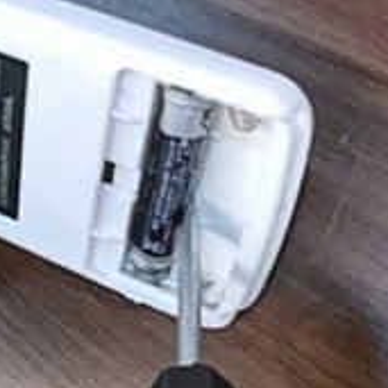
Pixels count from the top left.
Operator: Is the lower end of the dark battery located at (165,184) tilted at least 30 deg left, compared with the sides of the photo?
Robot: no
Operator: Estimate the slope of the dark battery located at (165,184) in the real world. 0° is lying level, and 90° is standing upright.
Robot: 39 deg
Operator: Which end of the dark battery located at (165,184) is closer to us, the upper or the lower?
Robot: upper
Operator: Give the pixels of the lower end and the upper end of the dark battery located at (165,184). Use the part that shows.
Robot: (142,278) and (189,91)
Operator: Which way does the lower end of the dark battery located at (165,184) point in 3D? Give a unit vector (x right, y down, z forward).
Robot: (-0.22, 0.80, 0.55)
